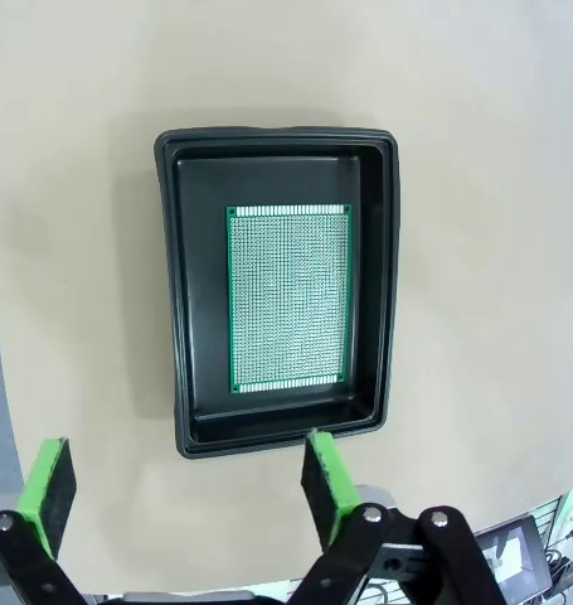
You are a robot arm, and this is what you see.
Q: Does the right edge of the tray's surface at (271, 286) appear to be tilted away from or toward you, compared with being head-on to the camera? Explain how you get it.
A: Normal (right, down, forward): x=0.30, y=0.26, z=-0.92
Result: away
